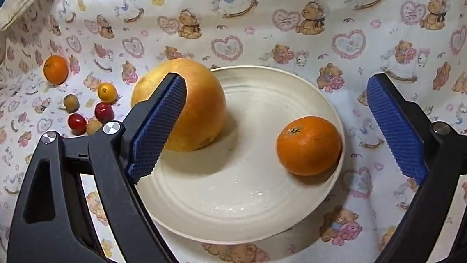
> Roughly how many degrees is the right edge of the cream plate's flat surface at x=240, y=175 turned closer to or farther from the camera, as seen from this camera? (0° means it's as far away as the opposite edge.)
closer by 13 degrees
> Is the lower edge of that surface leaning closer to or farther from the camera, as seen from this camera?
closer
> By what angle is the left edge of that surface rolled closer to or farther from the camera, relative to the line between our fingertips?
farther by 6 degrees
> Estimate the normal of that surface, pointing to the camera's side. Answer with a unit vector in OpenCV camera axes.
(-0.22, -0.56, -0.80)
